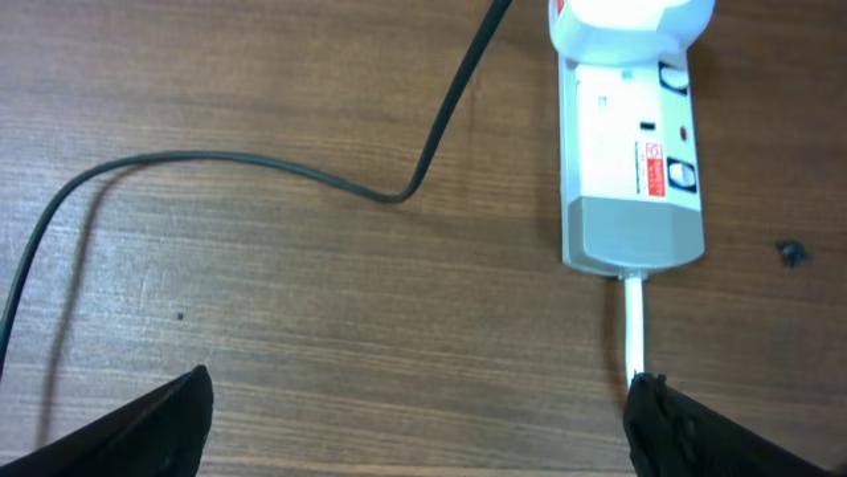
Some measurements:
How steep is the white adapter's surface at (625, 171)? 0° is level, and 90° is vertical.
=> 1°.
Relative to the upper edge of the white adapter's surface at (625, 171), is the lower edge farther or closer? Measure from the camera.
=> Closer.
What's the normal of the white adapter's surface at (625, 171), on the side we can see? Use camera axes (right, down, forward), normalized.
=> x=0.07, y=-0.22, z=-0.97
